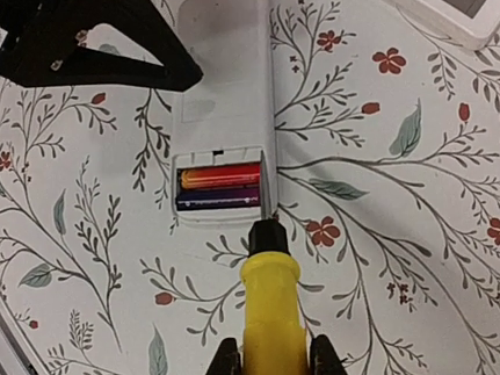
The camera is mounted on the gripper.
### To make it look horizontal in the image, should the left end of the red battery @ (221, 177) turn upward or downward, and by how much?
turn it up by 5 deg

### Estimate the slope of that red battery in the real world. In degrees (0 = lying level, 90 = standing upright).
1 deg

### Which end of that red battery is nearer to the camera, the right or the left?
right

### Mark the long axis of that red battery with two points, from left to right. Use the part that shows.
(180, 181) and (261, 173)

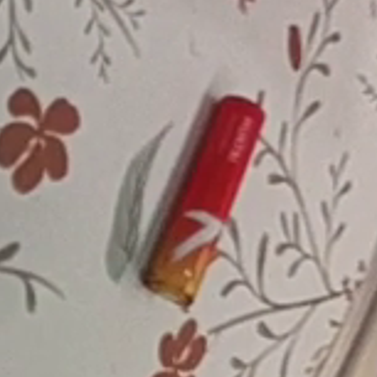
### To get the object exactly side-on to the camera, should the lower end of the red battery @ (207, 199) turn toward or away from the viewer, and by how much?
turn it away from the viewer by 20 deg

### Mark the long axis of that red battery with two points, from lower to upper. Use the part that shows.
(164, 298) and (248, 100)

